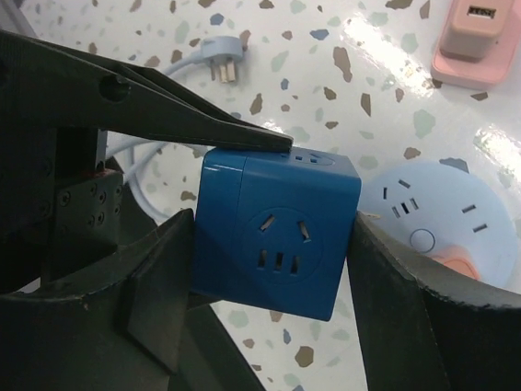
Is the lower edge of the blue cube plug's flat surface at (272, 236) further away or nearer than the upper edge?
further away
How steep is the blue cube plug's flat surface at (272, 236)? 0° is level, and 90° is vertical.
26°
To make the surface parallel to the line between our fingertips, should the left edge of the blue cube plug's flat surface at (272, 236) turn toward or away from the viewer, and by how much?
turn it toward the viewer by 4°
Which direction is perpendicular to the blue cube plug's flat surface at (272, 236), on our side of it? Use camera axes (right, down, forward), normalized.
[-0.11, 0.24, -0.97]
